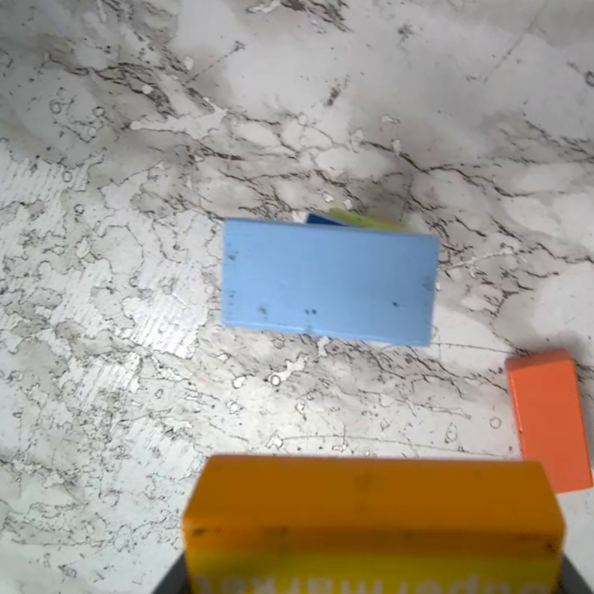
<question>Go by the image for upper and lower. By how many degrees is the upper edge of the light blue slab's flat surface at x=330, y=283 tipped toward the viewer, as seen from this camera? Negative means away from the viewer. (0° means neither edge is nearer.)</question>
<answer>8</answer>
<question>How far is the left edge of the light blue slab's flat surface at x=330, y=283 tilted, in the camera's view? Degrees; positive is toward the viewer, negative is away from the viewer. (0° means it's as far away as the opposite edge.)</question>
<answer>-11</answer>
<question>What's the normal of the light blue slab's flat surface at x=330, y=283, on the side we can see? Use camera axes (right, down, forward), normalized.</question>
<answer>(-0.25, 0.16, -0.95)</answer>
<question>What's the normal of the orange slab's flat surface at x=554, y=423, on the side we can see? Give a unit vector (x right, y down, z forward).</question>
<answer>(-0.26, 0.18, -0.95)</answer>
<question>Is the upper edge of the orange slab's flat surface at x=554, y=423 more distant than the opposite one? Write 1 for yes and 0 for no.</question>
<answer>0</answer>
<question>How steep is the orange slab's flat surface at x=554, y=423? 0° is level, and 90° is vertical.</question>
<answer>1°.</answer>
